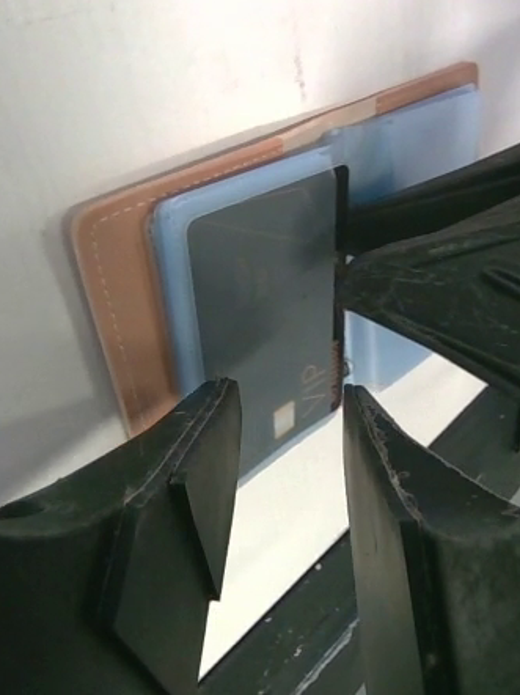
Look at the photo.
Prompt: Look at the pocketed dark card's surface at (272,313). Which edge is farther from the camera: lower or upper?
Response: Lower.

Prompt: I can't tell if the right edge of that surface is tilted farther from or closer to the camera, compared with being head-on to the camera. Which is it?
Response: Farther.

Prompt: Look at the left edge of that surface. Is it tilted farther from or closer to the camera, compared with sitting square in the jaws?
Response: Closer.

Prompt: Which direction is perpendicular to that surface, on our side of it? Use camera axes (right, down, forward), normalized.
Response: [0.65, 0.38, -0.65]

